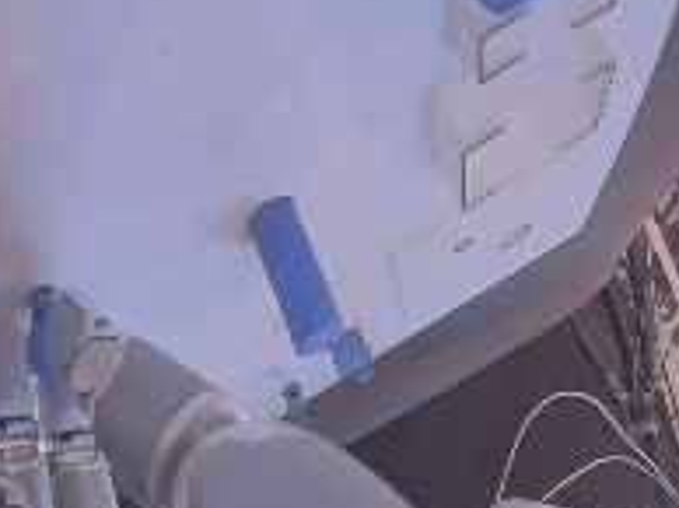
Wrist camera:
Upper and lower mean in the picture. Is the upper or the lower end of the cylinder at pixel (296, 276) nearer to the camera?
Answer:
The lower end.
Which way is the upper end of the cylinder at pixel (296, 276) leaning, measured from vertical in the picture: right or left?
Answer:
Left.
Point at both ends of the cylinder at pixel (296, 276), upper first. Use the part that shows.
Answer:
(265, 204) and (326, 349)
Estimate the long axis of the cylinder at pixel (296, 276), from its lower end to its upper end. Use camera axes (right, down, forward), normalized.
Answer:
x=-0.44, y=-0.78, z=0.45
